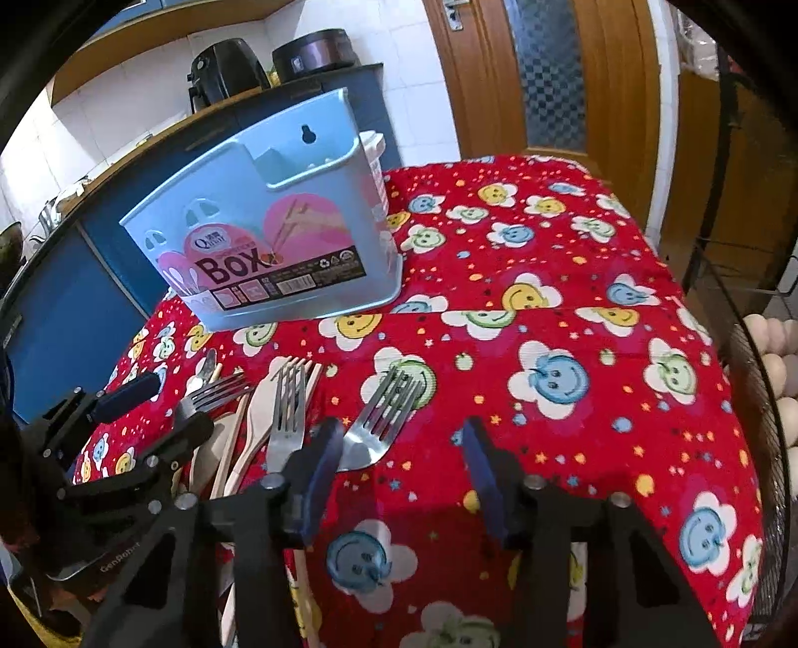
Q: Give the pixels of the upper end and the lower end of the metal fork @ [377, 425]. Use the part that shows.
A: [410, 375] and [344, 475]
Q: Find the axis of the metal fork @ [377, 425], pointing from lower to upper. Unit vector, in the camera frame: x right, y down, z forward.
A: (0.53, -0.76, 0.37)
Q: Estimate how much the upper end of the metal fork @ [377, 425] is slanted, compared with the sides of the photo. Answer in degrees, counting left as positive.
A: -33
